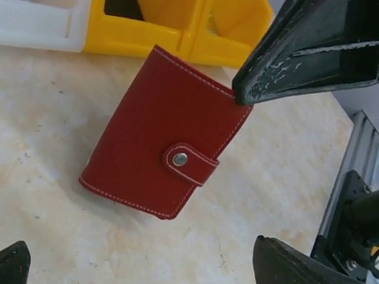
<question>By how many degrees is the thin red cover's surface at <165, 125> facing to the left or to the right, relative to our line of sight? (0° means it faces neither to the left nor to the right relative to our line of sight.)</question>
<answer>4° left.</answer>
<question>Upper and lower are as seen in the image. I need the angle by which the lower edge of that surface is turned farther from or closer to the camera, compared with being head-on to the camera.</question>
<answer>16° farther.</answer>
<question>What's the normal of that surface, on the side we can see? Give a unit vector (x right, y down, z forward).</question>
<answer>x=0.00, y=0.32, z=-0.95</answer>
